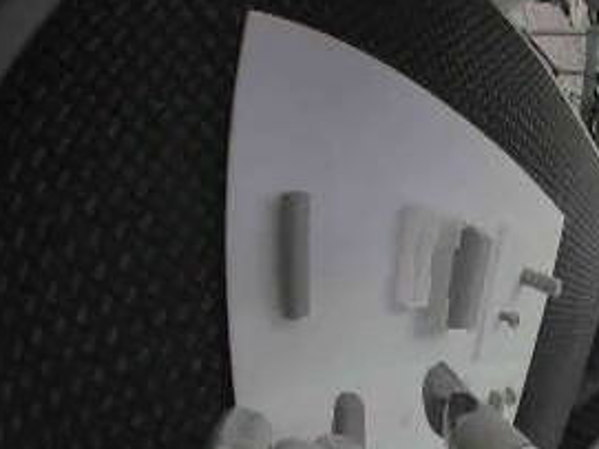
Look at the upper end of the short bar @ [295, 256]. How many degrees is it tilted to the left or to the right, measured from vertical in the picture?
1° to the left

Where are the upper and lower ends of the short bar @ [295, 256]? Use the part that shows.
[295, 191] and [297, 319]

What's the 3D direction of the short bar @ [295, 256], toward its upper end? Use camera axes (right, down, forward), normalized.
(-0.02, -1.00, 0.00)

